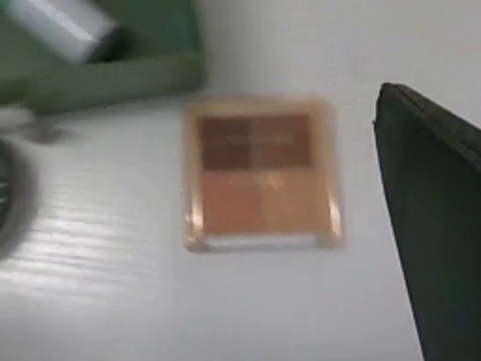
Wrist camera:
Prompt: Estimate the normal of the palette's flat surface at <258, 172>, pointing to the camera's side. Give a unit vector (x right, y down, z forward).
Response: [0.03, -0.13, -0.99]

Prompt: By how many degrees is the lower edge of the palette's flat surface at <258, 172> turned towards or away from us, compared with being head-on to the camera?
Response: 8° towards

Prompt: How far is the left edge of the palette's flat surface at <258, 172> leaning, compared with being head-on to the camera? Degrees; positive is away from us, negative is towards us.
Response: -3

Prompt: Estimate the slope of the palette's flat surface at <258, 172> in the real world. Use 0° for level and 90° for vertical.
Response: 0°

